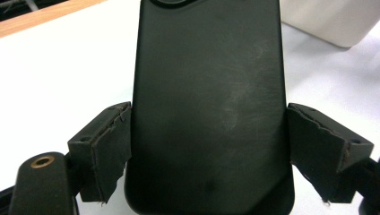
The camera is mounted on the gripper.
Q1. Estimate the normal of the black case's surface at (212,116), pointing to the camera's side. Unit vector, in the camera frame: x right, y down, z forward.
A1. [0.04, -0.15, -0.99]

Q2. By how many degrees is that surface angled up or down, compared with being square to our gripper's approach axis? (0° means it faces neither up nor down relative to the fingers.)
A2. 26 deg up.

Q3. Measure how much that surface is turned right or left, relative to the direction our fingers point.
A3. 3 deg right.

